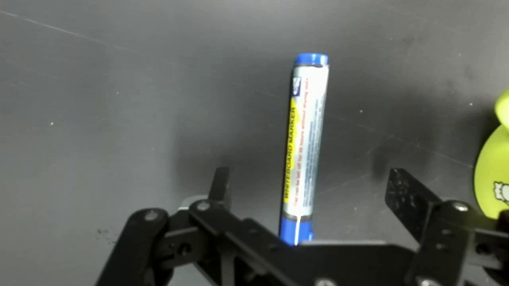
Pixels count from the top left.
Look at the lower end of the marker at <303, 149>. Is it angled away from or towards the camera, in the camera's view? Away from the camera.
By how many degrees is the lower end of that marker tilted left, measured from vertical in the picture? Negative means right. 6
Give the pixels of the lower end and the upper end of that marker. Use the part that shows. <293, 244> and <312, 53>
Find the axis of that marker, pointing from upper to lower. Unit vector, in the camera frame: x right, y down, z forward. [-0.07, 0.98, 0.19]
